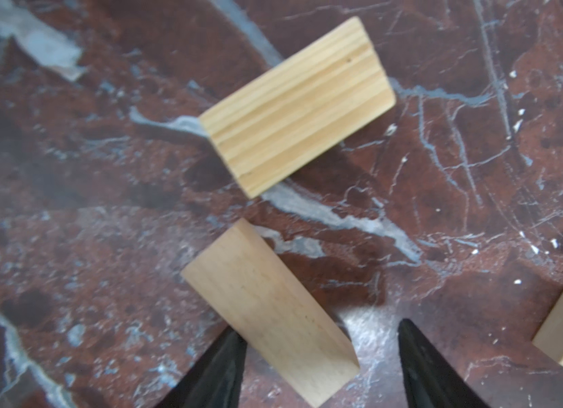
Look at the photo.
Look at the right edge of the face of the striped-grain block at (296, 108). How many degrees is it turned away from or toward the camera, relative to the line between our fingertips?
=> 8° away from the camera
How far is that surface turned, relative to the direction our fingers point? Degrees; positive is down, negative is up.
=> -17
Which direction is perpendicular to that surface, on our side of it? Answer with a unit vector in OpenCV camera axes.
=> (-0.04, 0.17, -0.98)
